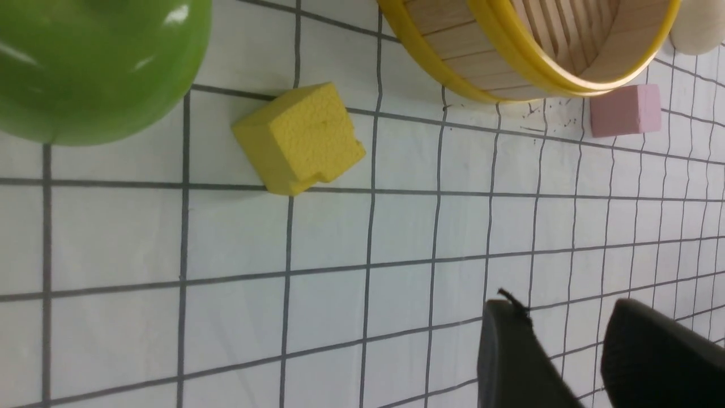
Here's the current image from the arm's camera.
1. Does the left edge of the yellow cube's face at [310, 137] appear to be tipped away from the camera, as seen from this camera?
nope
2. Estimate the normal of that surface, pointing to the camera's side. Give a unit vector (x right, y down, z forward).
(0.58, 0.08, -0.81)
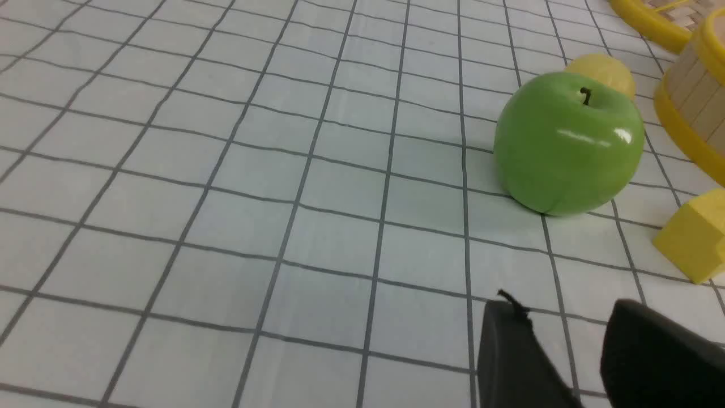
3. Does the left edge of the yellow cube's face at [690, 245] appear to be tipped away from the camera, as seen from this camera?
yep
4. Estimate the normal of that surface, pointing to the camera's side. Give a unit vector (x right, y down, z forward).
(-0.86, 0.26, -0.44)
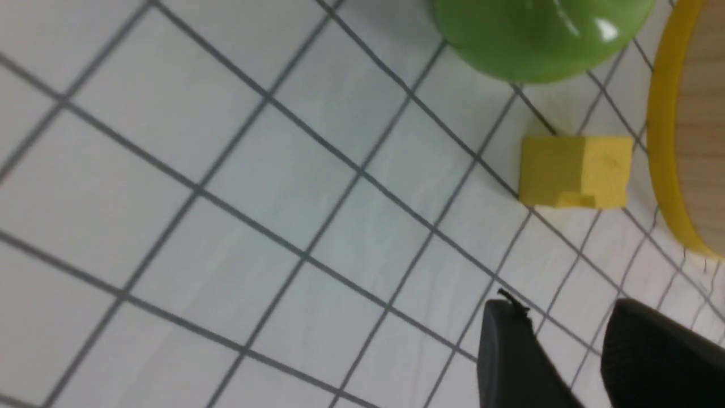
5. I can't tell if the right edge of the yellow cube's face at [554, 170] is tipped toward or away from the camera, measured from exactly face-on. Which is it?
toward
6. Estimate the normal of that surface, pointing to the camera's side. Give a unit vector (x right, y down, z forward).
(-0.86, 0.01, -0.51)
